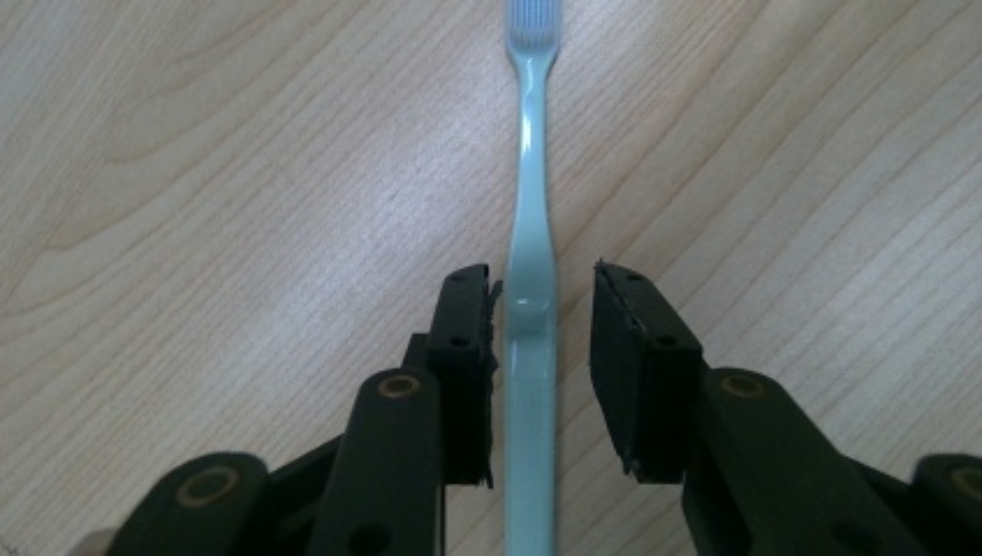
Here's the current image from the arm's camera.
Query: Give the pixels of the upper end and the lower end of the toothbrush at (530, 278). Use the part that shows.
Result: (533, 0) and (526, 555)
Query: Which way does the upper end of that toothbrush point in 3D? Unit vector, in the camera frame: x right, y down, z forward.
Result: [0.00, -0.99, -0.12]
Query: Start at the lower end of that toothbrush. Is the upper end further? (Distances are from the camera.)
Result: no
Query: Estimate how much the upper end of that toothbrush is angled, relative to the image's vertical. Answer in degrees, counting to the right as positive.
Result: 1
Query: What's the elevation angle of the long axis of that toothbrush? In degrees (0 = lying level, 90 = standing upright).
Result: 2 deg
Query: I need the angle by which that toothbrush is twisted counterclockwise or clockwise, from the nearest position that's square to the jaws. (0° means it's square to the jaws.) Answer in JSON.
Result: {"direction": "none", "degrees": 0}
